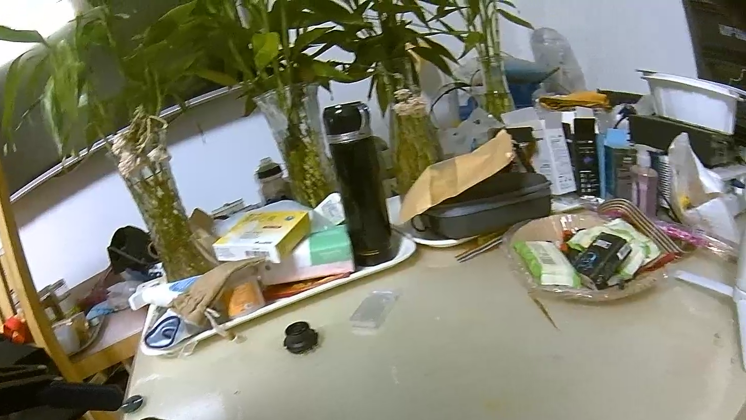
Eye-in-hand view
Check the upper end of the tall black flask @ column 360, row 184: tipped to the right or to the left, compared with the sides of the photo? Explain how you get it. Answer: Ends: upper column 343, row 104; lower column 374, row 265
Result: to the left
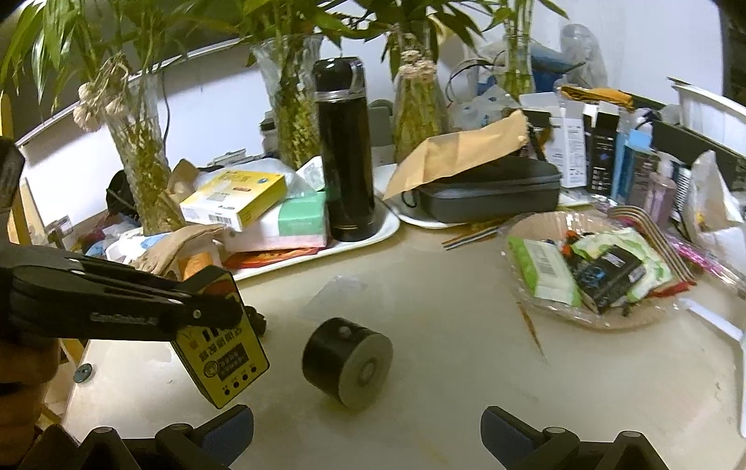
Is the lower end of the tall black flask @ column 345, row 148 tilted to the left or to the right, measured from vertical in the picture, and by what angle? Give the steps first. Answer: Ends: lower column 353, row 241; upper column 338, row 57
Result: 5° to the right
